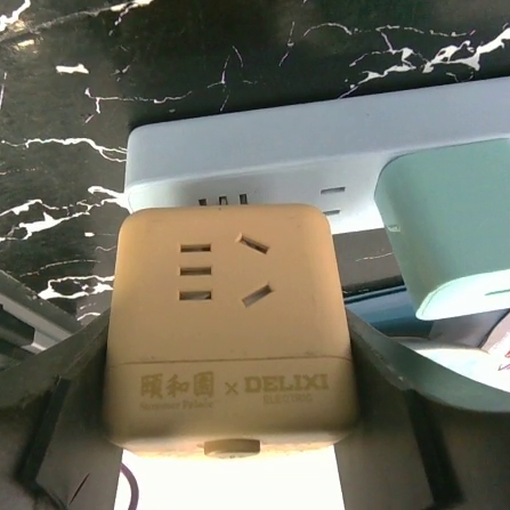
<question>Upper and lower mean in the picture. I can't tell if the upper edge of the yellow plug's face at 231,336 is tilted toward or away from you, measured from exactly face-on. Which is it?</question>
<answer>Away from me</answer>
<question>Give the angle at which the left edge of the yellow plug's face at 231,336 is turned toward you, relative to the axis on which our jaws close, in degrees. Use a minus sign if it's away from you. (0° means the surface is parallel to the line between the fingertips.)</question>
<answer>0</answer>
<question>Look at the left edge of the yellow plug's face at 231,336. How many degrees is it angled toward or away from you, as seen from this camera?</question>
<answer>0 degrees</answer>
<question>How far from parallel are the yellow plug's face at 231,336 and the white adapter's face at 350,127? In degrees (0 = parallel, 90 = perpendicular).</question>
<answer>5 degrees</answer>
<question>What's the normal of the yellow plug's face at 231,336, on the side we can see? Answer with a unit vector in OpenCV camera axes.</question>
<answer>(0.04, -0.44, -0.90)</answer>
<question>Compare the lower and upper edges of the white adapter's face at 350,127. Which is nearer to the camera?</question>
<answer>The lower edge</answer>
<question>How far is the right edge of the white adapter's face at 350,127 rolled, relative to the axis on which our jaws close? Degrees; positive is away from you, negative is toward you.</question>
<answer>-4</answer>
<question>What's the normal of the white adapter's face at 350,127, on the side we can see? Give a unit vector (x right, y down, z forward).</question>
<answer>(-0.04, -0.47, -0.88)</answer>
